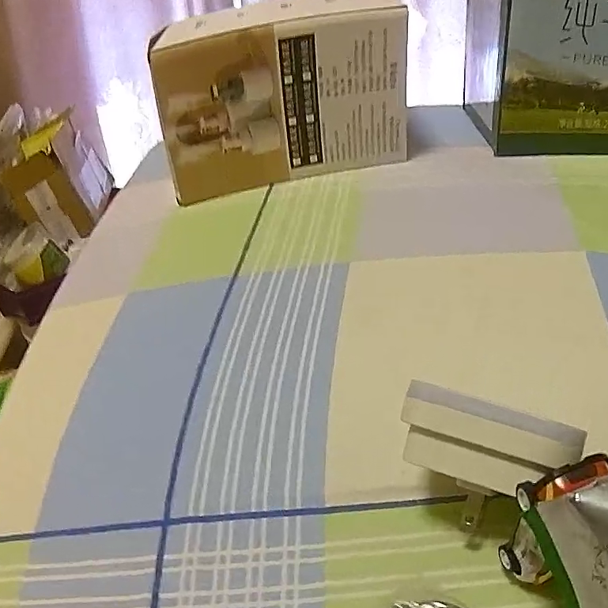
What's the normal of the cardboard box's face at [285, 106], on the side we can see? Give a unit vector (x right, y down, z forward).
(0.13, 0.59, -0.80)
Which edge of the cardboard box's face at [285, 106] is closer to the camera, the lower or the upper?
the upper edge
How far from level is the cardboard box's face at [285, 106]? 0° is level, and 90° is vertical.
90°
